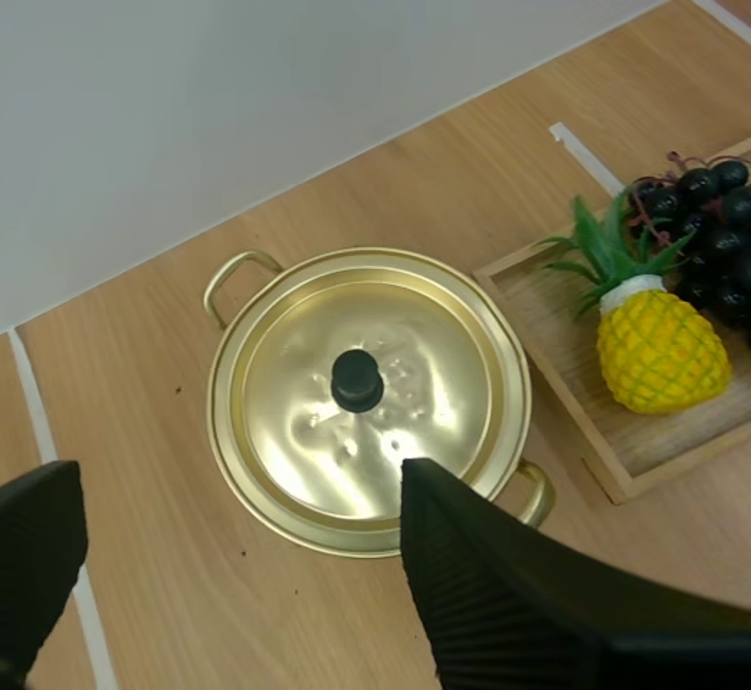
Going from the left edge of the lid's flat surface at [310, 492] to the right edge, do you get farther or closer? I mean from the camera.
Closer.

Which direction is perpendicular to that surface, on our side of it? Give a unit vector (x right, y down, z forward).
[-0.09, -0.37, -0.92]

